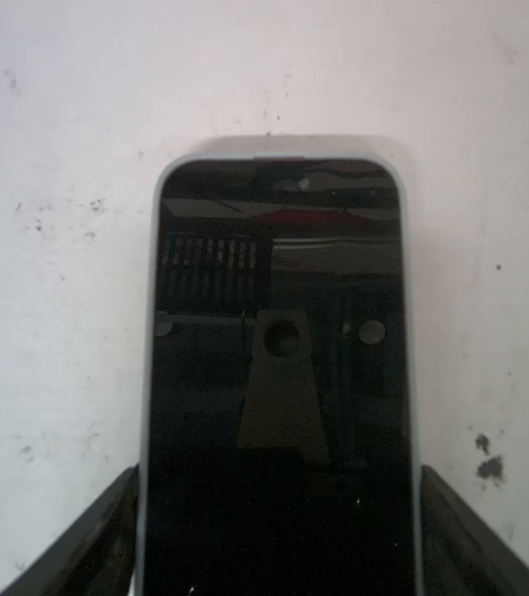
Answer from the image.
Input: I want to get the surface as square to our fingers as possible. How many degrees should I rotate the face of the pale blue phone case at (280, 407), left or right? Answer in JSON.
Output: {"turn": "right", "degrees": 1}
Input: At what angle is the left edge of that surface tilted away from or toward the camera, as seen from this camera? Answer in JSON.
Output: {"direction": "none", "degrees": 0}
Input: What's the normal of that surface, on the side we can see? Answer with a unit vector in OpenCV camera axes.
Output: (-0.05, -0.12, -0.99)
